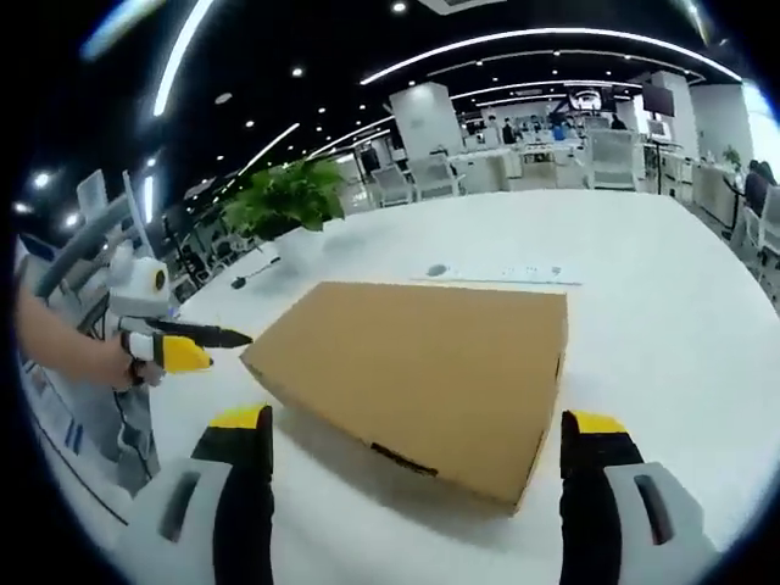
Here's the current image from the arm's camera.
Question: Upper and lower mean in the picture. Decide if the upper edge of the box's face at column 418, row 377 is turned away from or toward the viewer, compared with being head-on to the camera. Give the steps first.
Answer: Normal (right, down, forward): x=-0.32, y=-0.83, z=-0.46
Result: away

